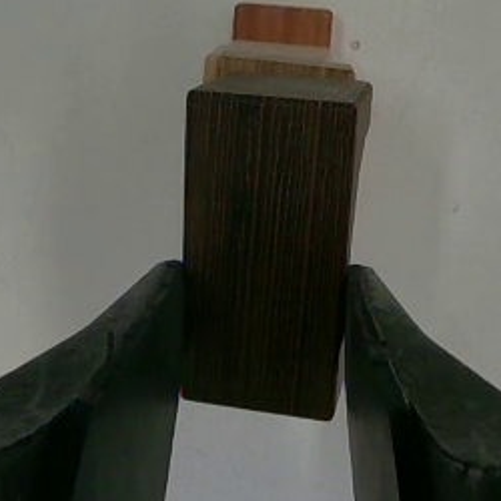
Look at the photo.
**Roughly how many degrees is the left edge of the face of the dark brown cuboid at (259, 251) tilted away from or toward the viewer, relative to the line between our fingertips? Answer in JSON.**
{"direction": "away", "degrees": 3}

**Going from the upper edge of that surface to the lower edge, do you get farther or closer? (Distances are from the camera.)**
Farther.

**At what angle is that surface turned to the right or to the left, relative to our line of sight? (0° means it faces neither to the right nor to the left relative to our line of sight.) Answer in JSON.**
{"direction": "left", "degrees": 6}

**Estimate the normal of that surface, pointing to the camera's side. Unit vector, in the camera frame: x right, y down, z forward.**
[-0.12, 0.34, -0.93]

